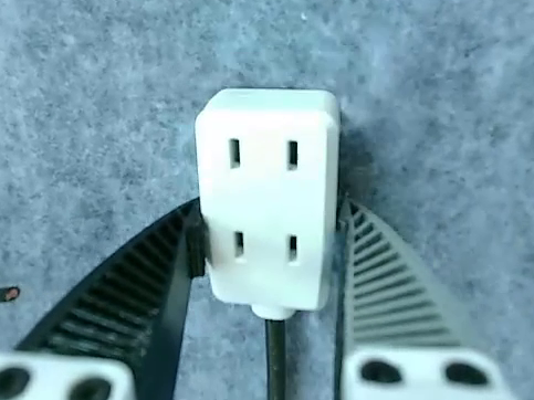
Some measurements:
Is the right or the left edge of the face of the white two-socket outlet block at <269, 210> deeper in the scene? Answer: left
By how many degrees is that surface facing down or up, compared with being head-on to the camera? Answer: 30° down
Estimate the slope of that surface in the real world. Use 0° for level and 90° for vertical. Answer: 7°
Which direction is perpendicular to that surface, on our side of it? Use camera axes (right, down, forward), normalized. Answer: x=-0.22, y=0.47, z=-0.86
